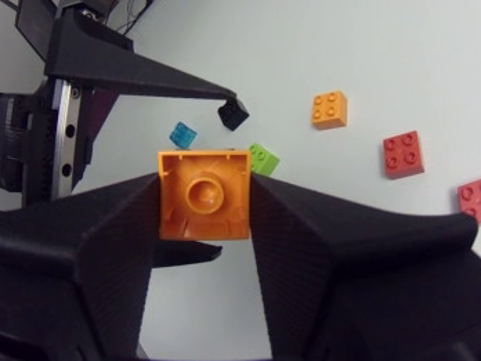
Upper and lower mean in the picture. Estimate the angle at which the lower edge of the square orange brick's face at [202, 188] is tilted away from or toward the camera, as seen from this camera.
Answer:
9° away from the camera
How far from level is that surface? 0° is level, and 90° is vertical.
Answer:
58°
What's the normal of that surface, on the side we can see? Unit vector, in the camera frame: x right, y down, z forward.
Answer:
[0.17, 0.13, -0.98]
